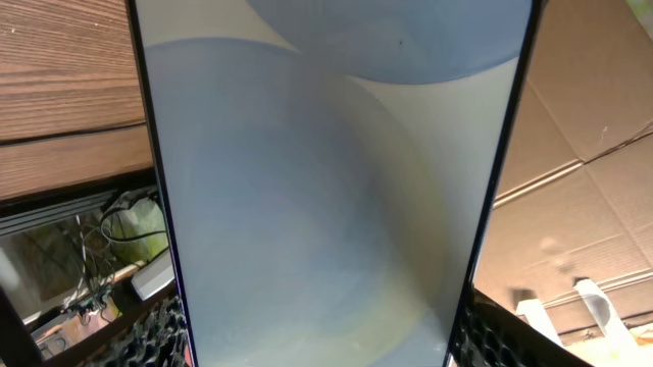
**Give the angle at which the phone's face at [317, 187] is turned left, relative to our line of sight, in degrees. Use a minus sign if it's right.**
3

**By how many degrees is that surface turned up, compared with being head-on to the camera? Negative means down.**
-22

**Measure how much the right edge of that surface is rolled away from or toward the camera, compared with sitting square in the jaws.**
Toward by 1°

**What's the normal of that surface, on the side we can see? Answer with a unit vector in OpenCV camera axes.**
(-0.03, 0.36, -0.93)

